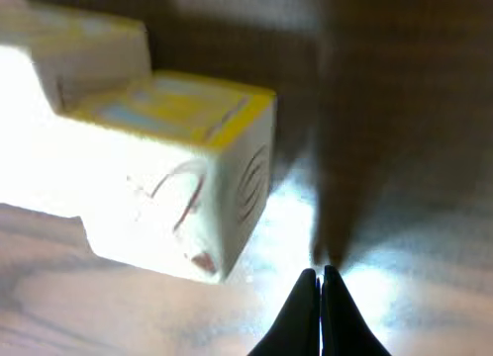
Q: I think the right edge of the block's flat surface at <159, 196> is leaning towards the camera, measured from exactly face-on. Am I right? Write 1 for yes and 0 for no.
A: 1
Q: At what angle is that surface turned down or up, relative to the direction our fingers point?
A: 2° down.
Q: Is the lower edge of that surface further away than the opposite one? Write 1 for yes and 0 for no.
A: 1
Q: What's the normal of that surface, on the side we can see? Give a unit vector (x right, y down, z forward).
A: x=-0.31, y=0.44, z=-0.84
